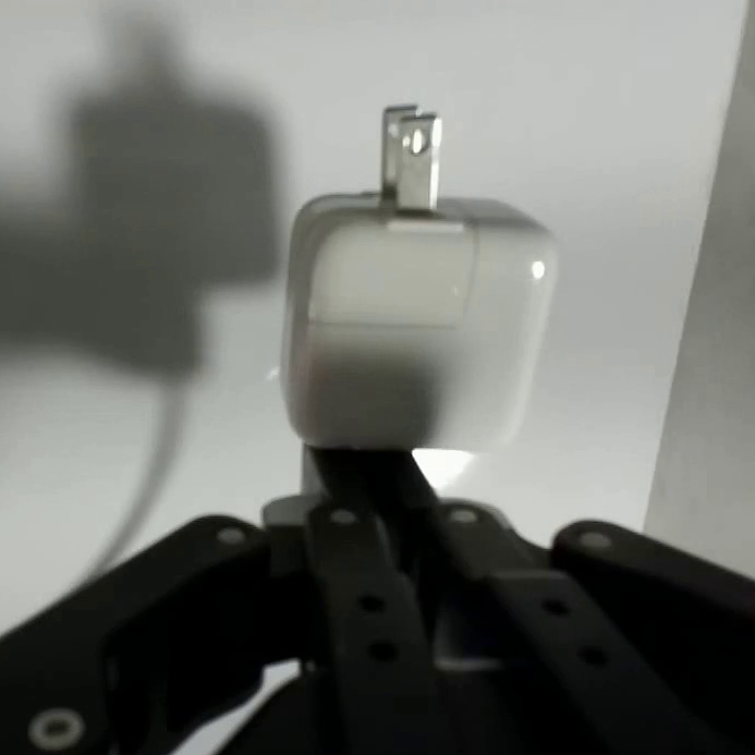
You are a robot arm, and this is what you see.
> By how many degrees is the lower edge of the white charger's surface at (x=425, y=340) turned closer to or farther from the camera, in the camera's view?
farther by 22°
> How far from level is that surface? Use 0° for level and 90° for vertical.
16°
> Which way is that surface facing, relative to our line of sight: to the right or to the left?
right
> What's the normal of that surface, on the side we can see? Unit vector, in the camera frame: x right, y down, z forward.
[0.19, 0.41, -0.89]
